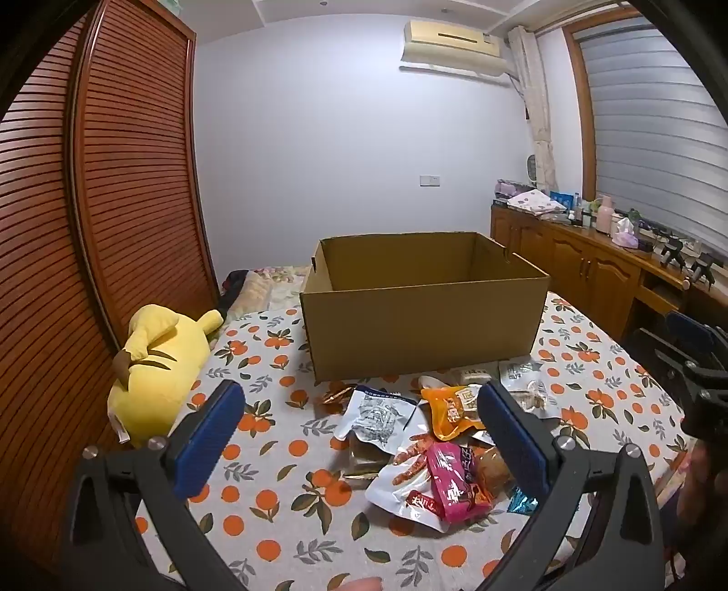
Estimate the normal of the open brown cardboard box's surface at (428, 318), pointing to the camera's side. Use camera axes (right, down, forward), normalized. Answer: (0.07, 0.46, -0.89)
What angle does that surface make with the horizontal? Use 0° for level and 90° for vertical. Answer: 88 degrees.
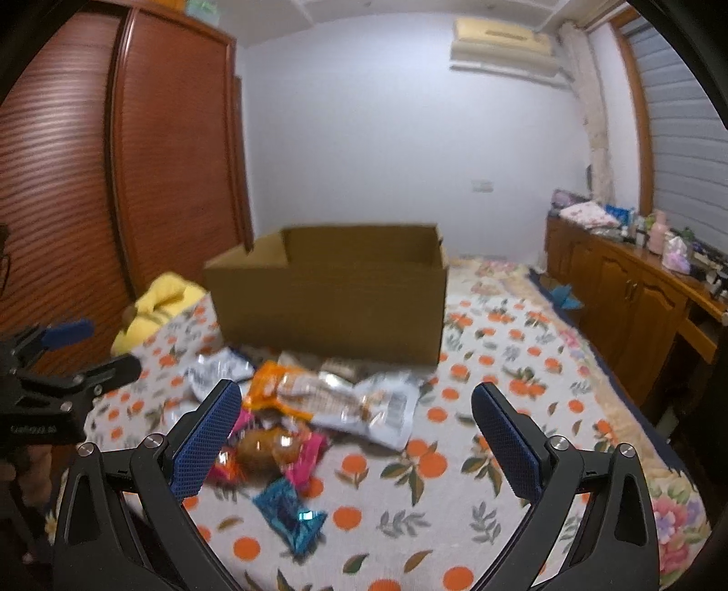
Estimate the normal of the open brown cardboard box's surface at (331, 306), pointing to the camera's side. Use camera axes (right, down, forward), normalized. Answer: (-0.20, 0.45, -0.87)
